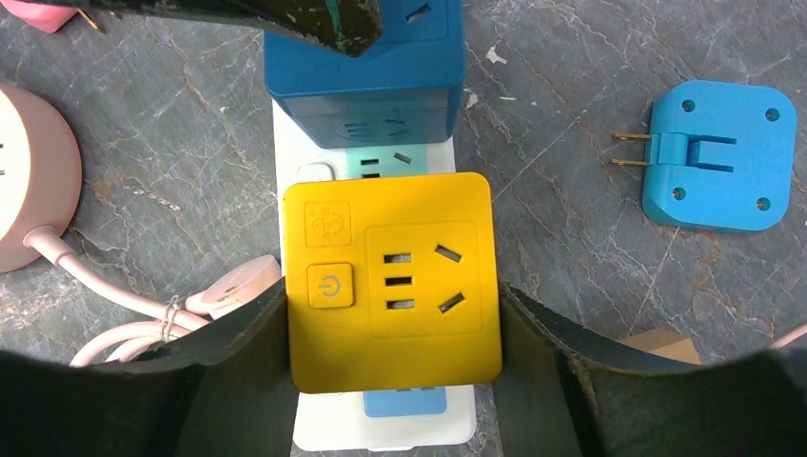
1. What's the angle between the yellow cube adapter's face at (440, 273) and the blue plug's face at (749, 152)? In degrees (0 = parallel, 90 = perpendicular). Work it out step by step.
Normal (right, down, forward): x=-0.01, y=-0.05, z=-1.00
Other normal: x=-0.07, y=-0.06, z=-1.00
Result: 4 degrees
